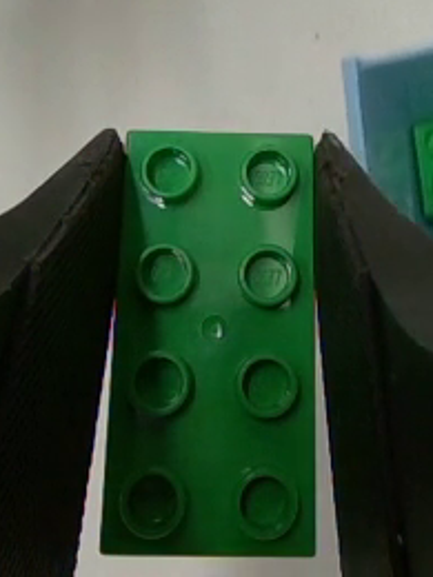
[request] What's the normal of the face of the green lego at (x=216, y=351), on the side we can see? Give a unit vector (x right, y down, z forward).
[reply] x=-0.02, y=-0.09, z=-1.00
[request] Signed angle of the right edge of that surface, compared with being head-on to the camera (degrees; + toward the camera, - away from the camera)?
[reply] 1
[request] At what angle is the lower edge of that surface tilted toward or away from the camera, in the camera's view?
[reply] 1° toward
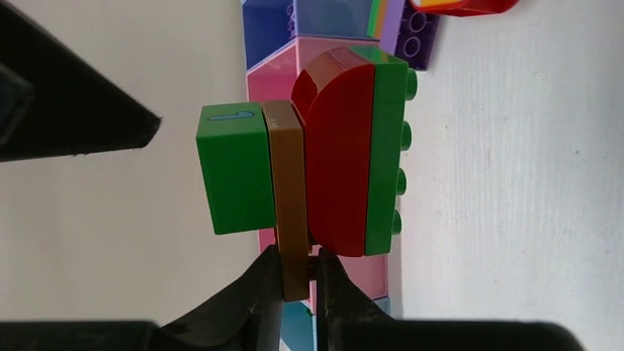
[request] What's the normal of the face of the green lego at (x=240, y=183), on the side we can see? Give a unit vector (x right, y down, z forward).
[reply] x=0.17, y=0.43, z=-0.88
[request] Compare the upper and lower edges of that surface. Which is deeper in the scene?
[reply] Lower
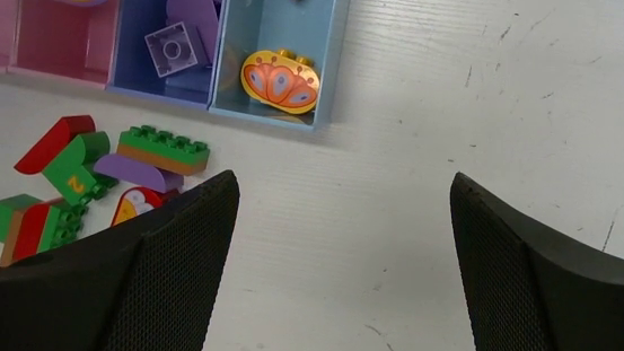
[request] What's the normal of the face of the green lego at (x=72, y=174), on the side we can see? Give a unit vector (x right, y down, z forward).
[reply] x=-0.18, y=0.18, z=-0.97
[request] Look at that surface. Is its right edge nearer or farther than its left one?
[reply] Nearer
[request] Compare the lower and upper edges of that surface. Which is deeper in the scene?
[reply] Lower
